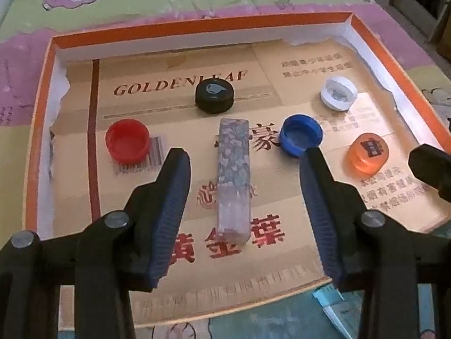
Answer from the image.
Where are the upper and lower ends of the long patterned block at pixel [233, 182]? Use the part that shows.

[234, 118] and [232, 246]

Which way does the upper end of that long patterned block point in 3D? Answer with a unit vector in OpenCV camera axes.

x=0.03, y=-0.90, z=0.43

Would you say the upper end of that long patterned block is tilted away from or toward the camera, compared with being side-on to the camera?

Away from the camera

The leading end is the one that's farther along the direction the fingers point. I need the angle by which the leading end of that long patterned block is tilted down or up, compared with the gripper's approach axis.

32° up

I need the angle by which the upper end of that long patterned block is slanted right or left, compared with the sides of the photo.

1° right

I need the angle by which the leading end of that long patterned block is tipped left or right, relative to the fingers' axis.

0°

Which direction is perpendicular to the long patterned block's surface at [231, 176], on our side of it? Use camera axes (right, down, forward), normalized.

x=0.09, y=-0.43, z=-0.90

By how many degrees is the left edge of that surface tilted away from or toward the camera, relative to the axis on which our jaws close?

7° toward the camera

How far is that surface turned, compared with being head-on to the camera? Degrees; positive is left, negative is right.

-6

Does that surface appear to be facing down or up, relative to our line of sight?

Up

